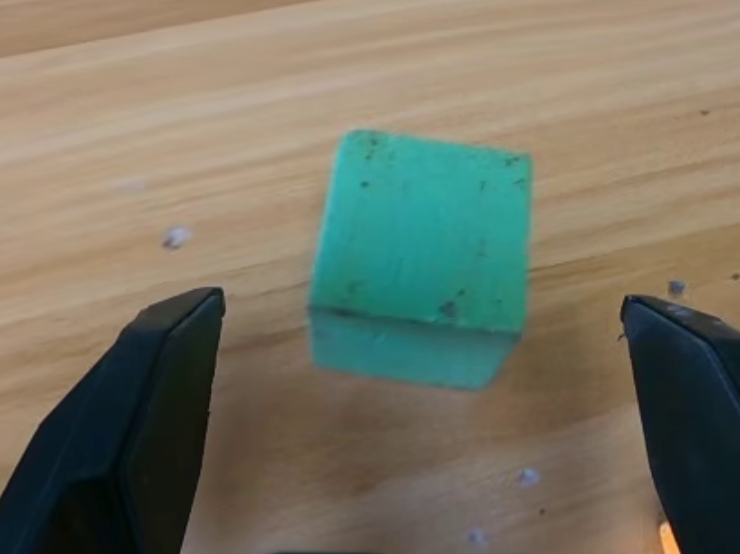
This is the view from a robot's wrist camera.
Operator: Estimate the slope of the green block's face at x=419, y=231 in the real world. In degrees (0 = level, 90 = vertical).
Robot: 1°
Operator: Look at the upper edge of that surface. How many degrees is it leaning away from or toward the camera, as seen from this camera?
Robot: Away by 28°
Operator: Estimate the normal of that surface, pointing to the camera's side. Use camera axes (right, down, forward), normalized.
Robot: [0.02, -0.42, -0.91]
